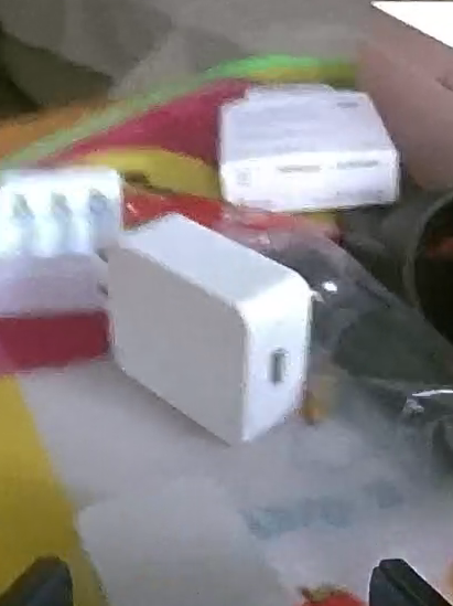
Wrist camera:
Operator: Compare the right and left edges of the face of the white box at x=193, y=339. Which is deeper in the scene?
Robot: the left edge
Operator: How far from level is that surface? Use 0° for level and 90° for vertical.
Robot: 88°
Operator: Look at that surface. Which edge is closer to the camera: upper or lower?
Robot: the upper edge
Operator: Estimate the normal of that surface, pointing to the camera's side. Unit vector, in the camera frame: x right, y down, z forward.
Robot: [-0.66, 0.36, -0.66]
